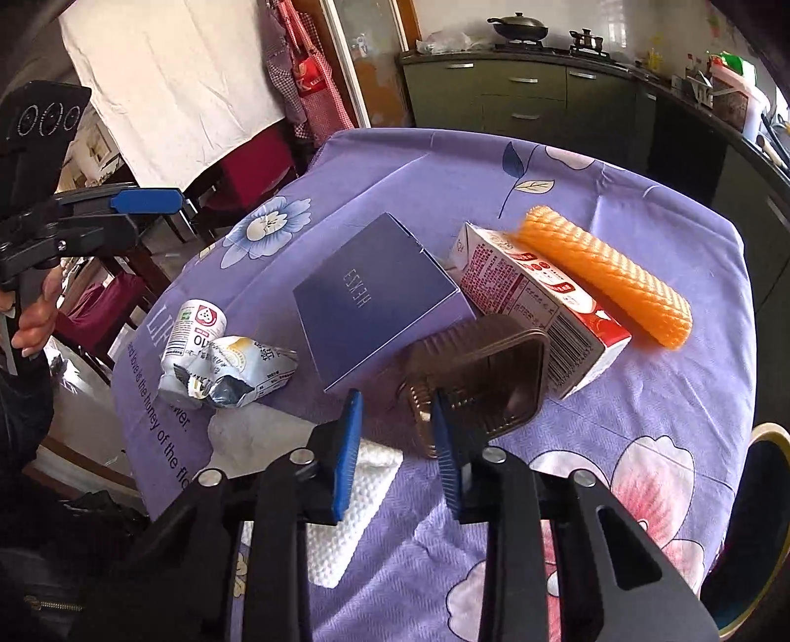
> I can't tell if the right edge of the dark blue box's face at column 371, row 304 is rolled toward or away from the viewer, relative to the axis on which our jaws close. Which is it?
Toward the viewer.
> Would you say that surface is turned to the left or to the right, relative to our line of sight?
To the left.
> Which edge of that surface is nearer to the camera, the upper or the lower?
The lower edge.
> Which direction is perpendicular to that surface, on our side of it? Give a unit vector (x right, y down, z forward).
[-0.46, -0.43, -0.77]
